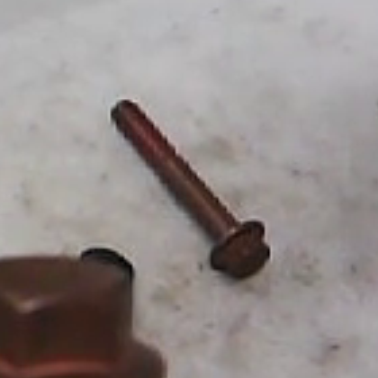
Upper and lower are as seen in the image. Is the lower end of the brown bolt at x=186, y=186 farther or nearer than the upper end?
nearer
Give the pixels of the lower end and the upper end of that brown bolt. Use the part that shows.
x=259, y=269 and x=116, y=104
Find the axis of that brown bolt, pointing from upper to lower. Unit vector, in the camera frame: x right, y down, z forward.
x=0.57, y=0.66, z=-0.49
